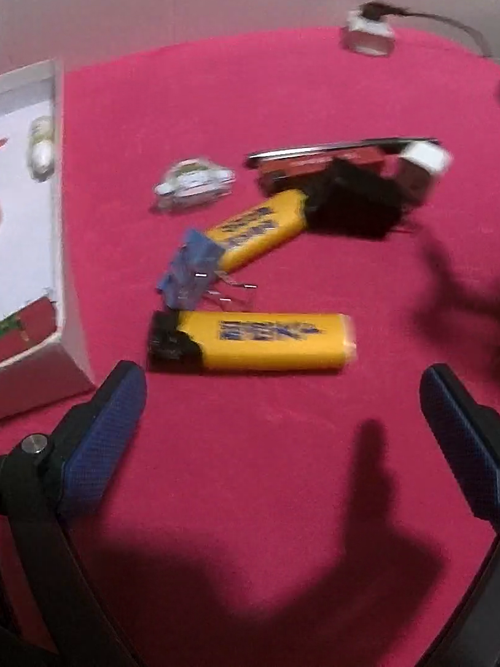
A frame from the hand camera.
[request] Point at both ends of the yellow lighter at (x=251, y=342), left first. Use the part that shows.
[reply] (x=148, y=340) and (x=355, y=341)
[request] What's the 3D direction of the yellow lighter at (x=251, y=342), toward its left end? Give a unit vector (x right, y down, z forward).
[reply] (-1.00, -0.01, -0.02)
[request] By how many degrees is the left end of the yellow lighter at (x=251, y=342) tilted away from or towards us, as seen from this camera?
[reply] Towards by 1°.
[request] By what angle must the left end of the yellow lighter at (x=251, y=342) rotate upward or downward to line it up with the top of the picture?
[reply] 0°.
